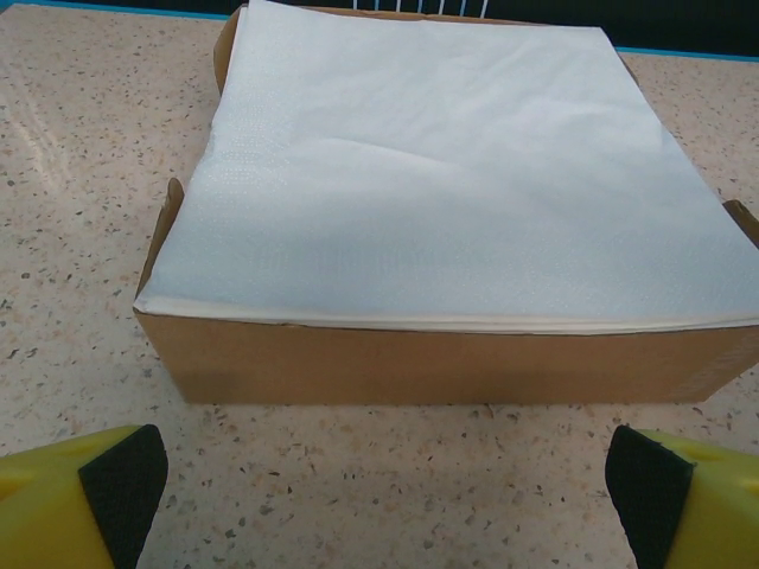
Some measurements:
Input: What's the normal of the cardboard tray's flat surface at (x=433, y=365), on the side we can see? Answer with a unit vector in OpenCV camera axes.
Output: (0.02, 0.80, -0.60)
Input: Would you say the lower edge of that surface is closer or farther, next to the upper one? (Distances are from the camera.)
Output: farther
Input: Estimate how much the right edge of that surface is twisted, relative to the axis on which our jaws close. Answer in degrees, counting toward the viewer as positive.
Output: -2
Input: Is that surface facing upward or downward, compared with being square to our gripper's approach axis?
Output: down
